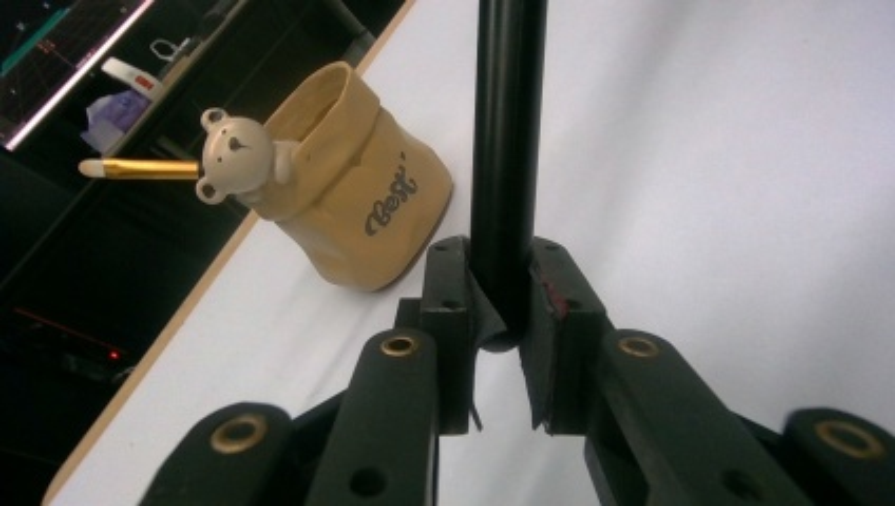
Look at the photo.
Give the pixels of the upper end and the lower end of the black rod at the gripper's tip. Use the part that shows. (x=513, y=0) and (x=498, y=349)
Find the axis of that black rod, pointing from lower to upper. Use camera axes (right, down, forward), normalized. x=0.02, y=-0.98, z=-0.21
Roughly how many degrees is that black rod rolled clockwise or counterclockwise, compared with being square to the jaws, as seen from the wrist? clockwise by 1°
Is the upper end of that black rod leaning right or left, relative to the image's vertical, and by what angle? right by 3°
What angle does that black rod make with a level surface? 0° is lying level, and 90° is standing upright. 38°
